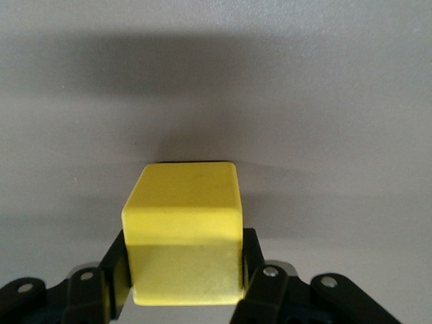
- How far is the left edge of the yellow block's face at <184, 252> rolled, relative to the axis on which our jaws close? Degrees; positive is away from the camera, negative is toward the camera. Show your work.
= Normal (right, down, forward): x=-0.01, y=0.32, z=-0.95
Line between the fingertips: x=1.00, y=-0.02, z=0.03
Result: 3
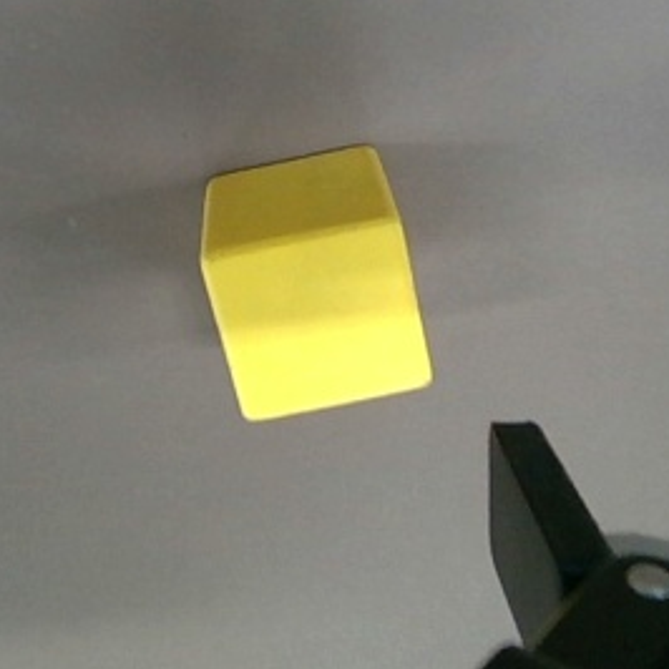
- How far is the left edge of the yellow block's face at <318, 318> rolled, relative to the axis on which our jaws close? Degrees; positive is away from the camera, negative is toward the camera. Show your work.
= Normal (right, down, forward): x=0.10, y=0.55, z=-0.83
Line between the fingertips: x=1.00, y=-0.02, z=0.07
Result: -1
